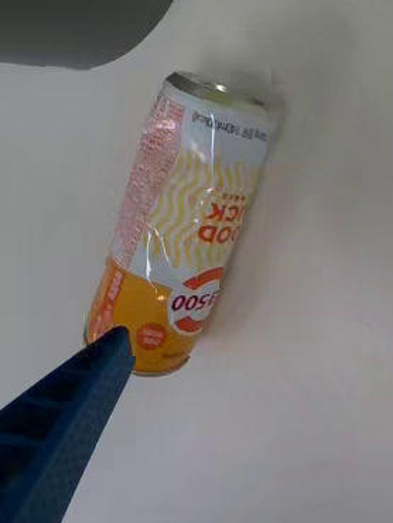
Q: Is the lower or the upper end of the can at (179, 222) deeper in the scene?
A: the lower end
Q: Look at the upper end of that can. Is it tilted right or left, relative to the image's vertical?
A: right
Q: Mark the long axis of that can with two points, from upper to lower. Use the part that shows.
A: (222, 84) and (134, 371)
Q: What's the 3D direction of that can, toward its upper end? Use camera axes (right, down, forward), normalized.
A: x=0.26, y=-0.89, z=-0.37
